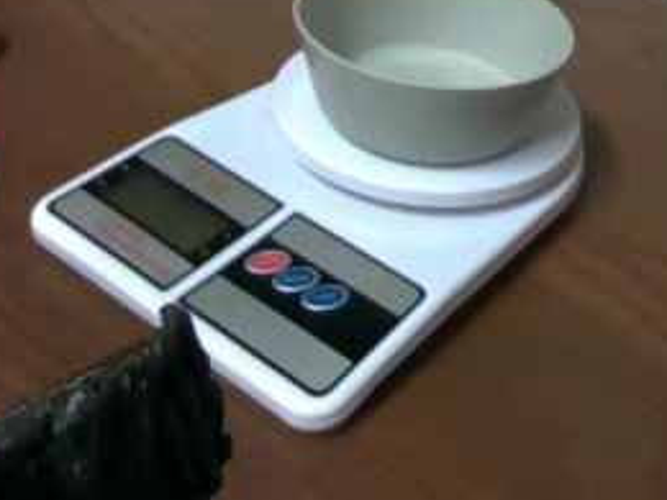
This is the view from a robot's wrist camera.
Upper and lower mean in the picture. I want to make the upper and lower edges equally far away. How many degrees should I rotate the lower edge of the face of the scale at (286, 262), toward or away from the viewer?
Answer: turn it away from the viewer by 42°
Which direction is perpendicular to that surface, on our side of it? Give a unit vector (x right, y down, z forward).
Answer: x=-0.07, y=-0.68, z=-0.73
